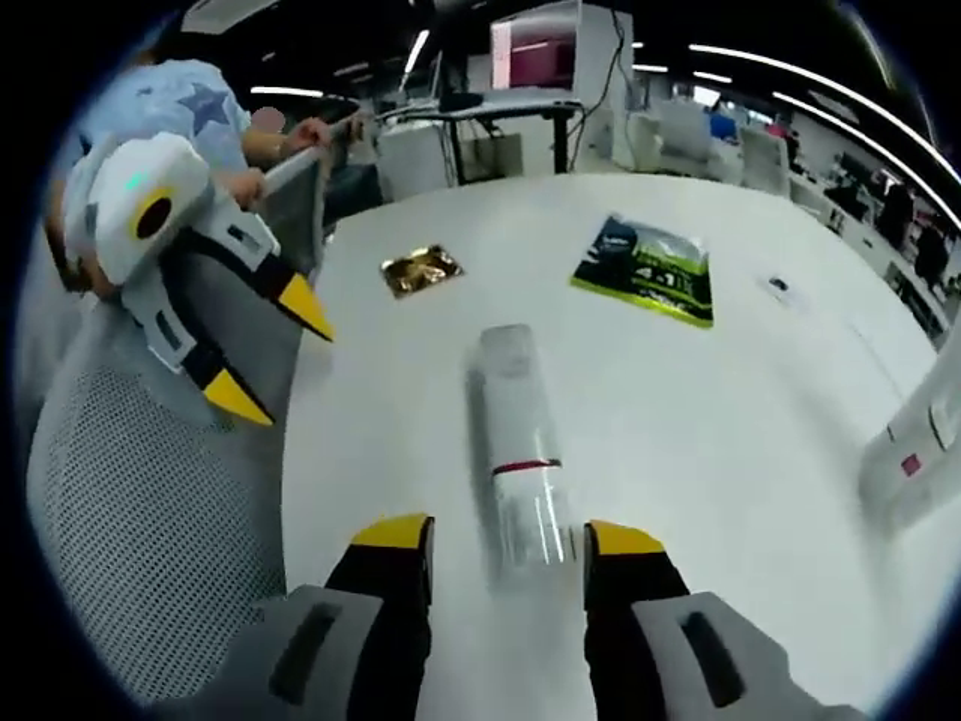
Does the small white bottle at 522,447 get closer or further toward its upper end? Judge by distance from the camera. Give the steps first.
Ends: upper 505,326; lower 538,567
Axis, lower to upper (right, down, forward): x=-0.05, y=-0.76, z=0.65
Result: further
